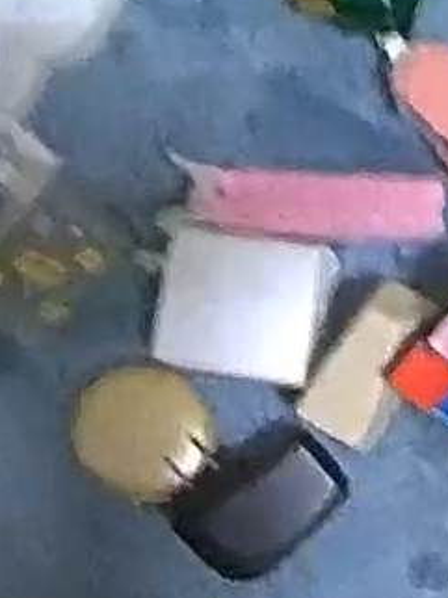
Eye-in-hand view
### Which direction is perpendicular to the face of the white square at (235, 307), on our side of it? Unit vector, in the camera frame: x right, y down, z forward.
x=-0.29, y=-0.15, z=-0.95

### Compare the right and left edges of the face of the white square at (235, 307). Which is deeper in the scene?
Left.

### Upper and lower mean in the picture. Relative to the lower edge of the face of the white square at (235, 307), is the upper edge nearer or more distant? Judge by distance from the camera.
More distant.

